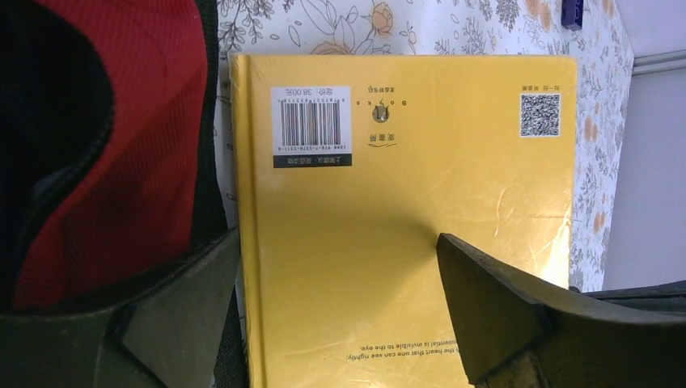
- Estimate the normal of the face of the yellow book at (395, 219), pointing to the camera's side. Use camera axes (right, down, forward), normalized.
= [0.15, 0.09, -0.98]
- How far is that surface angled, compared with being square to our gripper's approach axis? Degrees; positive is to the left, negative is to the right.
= -12
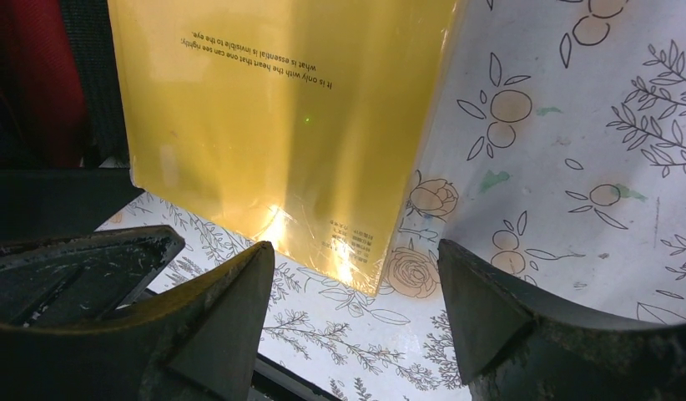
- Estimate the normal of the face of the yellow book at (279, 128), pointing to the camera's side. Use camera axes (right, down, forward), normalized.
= [-0.43, 0.40, -0.81]
